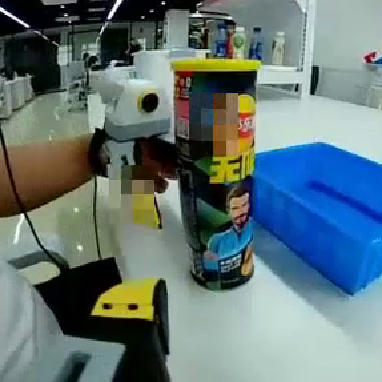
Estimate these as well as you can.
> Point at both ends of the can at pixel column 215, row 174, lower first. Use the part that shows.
column 222, row 289 and column 217, row 58
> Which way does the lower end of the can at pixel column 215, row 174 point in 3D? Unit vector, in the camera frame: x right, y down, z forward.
(0.06, 0.88, 0.47)
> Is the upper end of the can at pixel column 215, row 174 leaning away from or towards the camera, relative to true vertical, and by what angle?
0°.
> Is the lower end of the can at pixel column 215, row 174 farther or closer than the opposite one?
Farther.
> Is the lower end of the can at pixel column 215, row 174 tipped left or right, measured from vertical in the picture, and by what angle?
Right by 1°.
